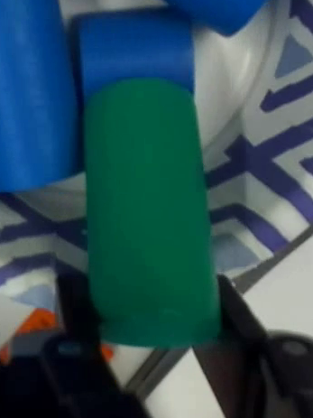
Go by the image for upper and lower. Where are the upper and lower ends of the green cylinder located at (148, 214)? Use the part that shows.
(139, 78) and (157, 349)

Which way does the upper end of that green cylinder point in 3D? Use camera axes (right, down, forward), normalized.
x=-0.07, y=-0.88, z=0.46

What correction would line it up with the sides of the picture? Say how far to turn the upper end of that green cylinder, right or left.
turn it right by 4 degrees

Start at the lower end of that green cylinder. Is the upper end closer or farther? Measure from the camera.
farther

